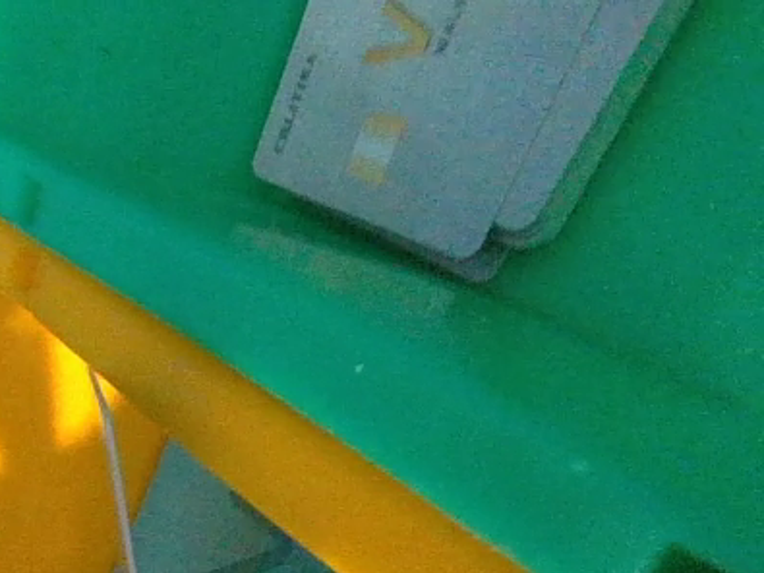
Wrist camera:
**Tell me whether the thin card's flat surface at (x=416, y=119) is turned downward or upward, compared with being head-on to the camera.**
Up

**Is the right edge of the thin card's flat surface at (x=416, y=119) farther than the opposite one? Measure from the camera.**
No

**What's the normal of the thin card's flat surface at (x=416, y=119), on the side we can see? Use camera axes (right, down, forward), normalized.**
[-0.51, -0.13, -0.85]

